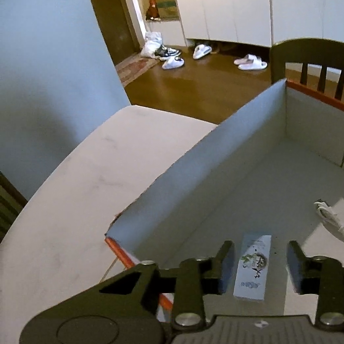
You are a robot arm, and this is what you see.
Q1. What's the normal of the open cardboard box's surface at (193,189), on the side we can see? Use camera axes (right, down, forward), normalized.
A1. x=0.59, y=0.41, z=-0.70

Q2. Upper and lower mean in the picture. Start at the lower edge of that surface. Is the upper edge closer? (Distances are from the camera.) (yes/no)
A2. yes

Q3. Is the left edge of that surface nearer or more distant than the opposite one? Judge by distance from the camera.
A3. nearer

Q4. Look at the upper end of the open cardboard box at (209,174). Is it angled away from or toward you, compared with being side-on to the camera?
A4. away

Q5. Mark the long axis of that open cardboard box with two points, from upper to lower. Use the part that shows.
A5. (294,92) and (130,260)

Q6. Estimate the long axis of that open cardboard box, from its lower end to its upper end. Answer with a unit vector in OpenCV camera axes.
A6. x=0.70, y=-0.69, z=0.18

